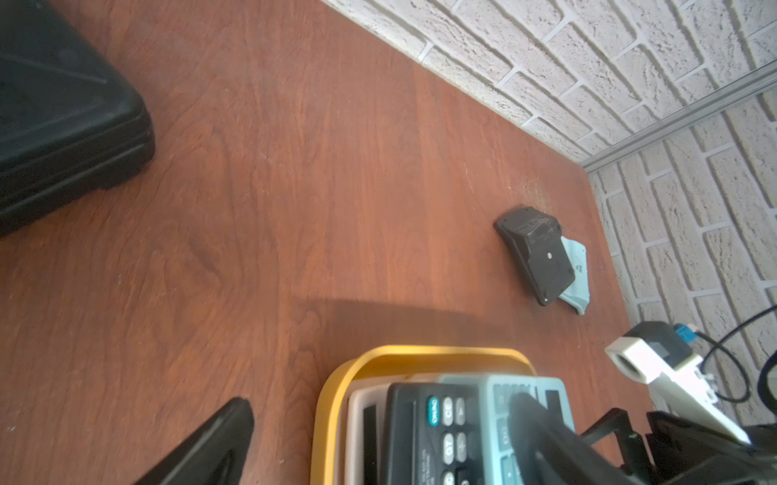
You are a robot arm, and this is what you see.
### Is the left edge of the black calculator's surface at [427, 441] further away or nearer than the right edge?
Nearer.

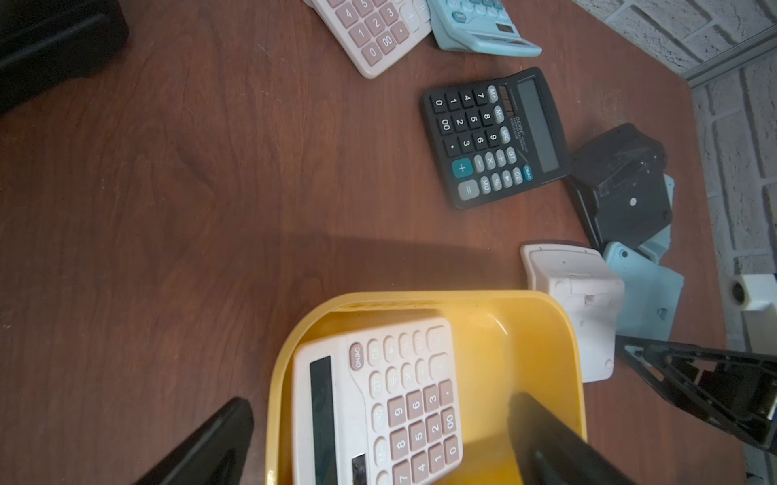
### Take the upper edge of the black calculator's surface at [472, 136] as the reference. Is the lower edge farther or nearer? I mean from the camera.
Nearer.

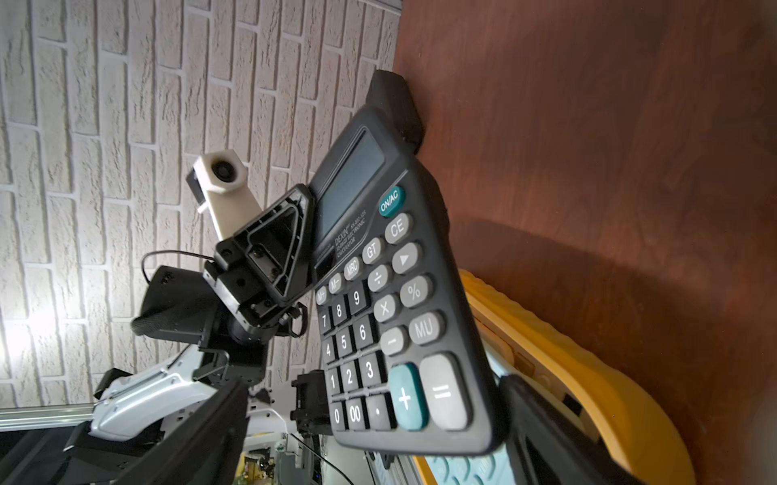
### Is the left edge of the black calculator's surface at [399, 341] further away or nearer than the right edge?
Further away.

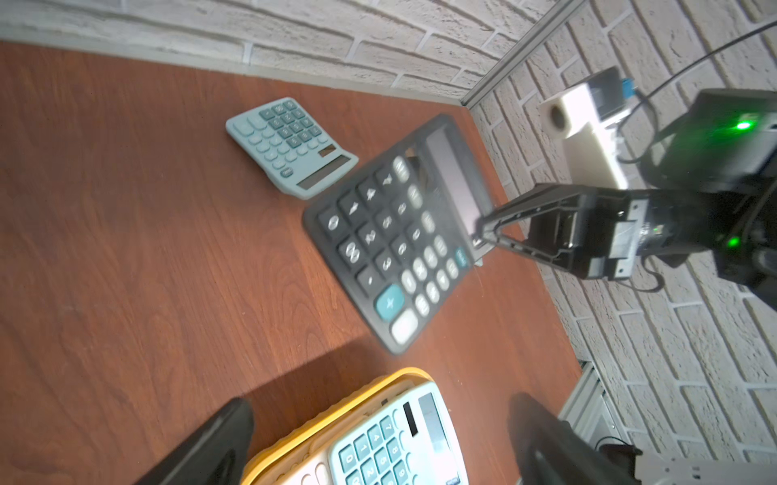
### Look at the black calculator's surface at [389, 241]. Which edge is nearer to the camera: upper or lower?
The lower edge.

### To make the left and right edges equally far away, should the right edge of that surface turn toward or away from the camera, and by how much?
Turn it 40 degrees toward the camera.

